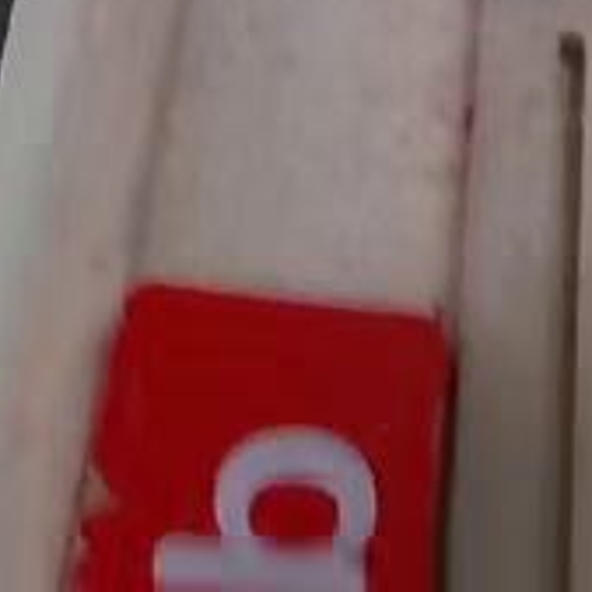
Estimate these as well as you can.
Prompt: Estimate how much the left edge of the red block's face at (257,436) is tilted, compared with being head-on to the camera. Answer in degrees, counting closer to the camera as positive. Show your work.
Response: Normal (right, down, forward): [-0.07, -0.28, -0.96]
Result: -5

